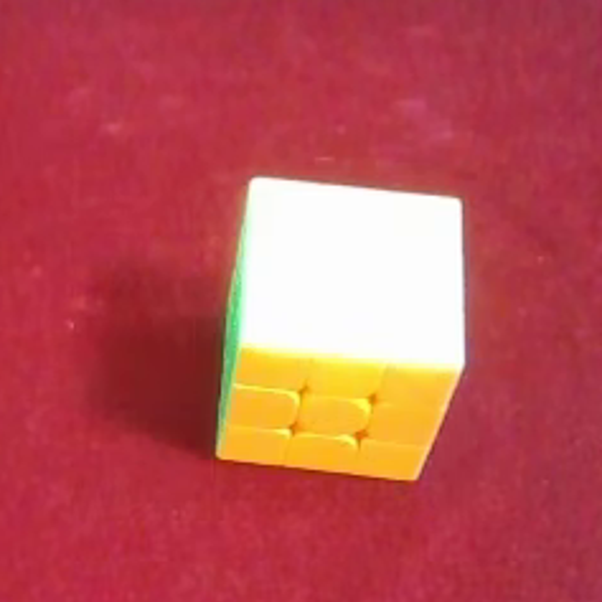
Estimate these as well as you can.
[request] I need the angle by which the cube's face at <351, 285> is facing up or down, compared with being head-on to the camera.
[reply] 39 degrees up
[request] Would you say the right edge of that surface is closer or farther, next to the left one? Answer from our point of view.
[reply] farther
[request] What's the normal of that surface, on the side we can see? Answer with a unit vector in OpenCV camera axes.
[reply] (0.16, -0.61, -0.78)
